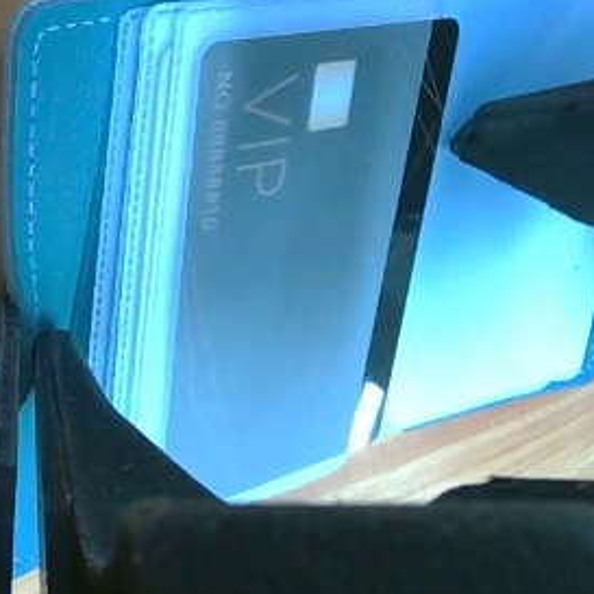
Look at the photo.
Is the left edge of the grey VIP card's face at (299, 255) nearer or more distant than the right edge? nearer
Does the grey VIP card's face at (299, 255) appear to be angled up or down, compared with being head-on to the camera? down
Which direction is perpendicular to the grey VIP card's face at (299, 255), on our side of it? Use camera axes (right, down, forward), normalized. x=0.72, y=0.35, z=-0.60
